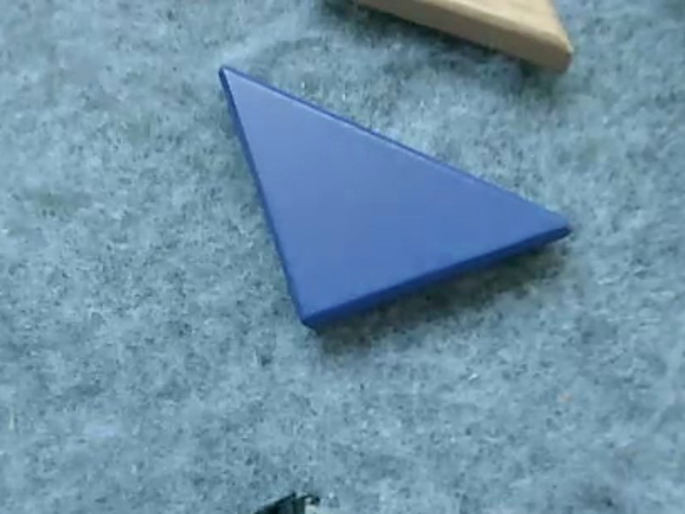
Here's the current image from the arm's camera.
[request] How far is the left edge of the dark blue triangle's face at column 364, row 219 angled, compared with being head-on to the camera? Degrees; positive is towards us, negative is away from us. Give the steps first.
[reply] Normal (right, down, forward): [-0.13, -0.23, -0.96]
Result: -6
